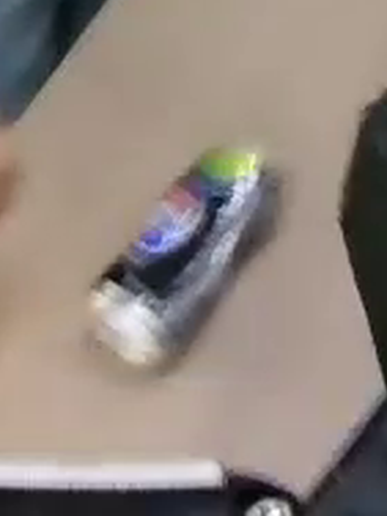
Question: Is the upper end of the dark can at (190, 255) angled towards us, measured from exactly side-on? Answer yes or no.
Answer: no

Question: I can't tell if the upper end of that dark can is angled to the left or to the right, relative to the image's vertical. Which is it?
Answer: right

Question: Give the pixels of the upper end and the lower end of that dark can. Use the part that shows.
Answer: (262, 154) and (115, 353)

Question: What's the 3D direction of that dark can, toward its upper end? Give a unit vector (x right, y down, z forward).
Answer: (0.55, -0.77, 0.31)

